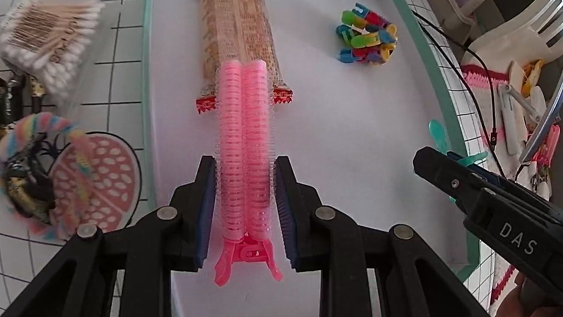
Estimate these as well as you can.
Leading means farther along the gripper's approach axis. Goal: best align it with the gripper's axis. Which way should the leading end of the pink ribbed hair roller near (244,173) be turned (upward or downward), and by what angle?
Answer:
Turn it 62 deg downward
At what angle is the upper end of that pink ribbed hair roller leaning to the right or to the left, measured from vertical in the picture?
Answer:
1 deg to the left
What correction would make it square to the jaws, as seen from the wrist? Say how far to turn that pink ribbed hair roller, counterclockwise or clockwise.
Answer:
Turn it 2 deg clockwise
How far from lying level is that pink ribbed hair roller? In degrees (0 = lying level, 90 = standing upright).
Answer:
11 deg
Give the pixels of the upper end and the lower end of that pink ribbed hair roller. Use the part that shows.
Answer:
(241,60) and (246,285)
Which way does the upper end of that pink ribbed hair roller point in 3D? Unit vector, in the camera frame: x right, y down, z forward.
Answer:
[-0.04, -1.00, -0.02]
